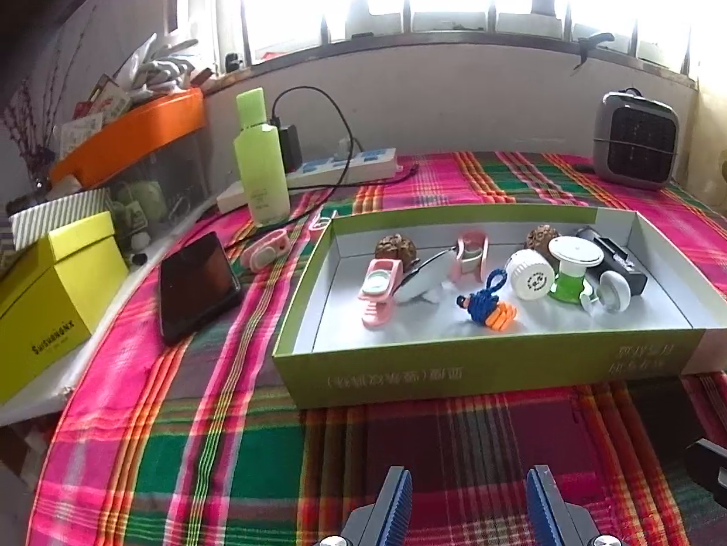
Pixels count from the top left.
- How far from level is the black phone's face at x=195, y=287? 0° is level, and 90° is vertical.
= 3°
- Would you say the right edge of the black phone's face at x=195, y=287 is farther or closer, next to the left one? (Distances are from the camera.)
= closer
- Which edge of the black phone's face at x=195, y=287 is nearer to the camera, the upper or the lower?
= the lower edge
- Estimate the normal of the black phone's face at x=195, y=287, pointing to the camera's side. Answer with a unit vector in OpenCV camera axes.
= x=-0.17, y=-0.82, z=-0.55
